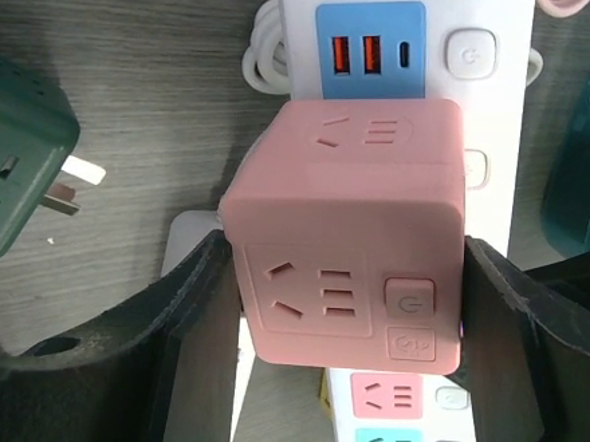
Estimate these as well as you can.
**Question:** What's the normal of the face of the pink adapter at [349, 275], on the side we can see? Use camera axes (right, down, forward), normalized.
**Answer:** [-0.24, 0.56, -0.79]

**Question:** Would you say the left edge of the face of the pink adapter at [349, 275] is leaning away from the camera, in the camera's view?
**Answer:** yes

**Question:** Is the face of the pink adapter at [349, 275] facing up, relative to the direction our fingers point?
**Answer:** yes

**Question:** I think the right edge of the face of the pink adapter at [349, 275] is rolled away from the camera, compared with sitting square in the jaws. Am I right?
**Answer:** no

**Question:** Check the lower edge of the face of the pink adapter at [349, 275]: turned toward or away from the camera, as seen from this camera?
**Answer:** away

